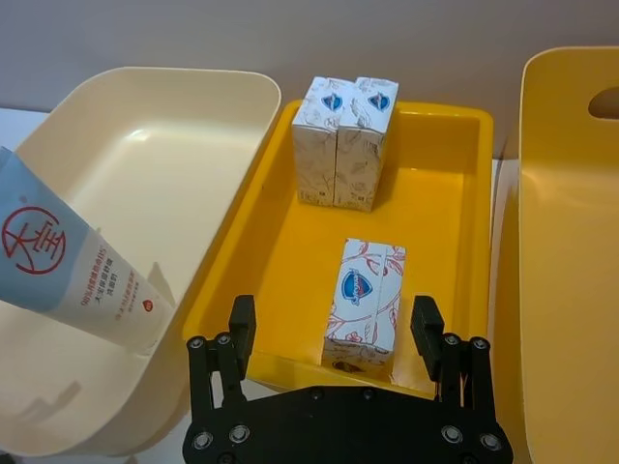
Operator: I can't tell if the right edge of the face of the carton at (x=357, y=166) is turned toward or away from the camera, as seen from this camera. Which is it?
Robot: toward the camera
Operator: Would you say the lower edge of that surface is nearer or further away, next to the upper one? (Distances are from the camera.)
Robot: further away
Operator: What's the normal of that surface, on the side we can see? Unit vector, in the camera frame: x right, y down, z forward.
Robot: (-0.26, 0.81, -0.52)
